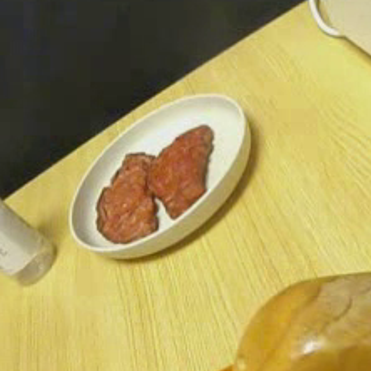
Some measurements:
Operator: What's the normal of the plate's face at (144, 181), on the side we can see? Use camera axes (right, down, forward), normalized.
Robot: [-0.55, -0.61, -0.57]
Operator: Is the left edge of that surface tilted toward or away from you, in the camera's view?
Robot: Away from me
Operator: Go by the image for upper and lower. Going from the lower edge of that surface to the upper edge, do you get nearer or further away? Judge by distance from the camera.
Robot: Further away
